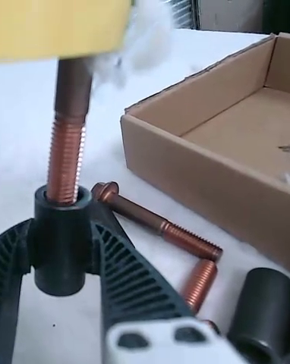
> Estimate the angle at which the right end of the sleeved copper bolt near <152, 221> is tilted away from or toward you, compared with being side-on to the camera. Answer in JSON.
{"direction": "toward", "degrees": 17}
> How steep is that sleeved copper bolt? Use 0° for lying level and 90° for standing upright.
7 deg
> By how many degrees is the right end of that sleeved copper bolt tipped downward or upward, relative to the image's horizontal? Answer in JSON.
{"direction": "down", "degrees": 30}
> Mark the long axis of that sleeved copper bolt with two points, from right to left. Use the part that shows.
<218, 259> and <93, 187>
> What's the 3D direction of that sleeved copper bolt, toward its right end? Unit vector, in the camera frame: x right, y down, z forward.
x=0.83, y=0.43, z=-0.35
